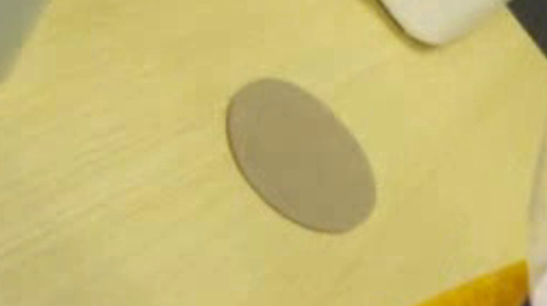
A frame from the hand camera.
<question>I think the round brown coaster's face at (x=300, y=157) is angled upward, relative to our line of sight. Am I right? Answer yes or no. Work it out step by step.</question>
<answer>Normal (right, down, forward): x=0.58, y=-0.46, z=-0.67
Result: Yes.</answer>
